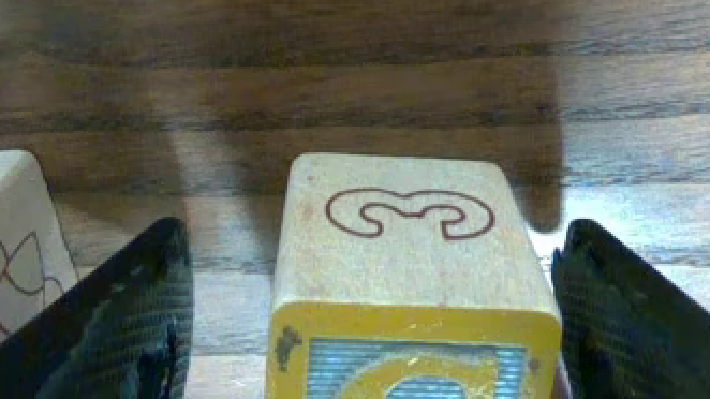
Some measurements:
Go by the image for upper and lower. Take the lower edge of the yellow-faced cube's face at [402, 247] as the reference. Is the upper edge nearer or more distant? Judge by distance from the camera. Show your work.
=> Normal (right, down, forward): x=0.03, y=-0.84, z=-0.54
Result: more distant
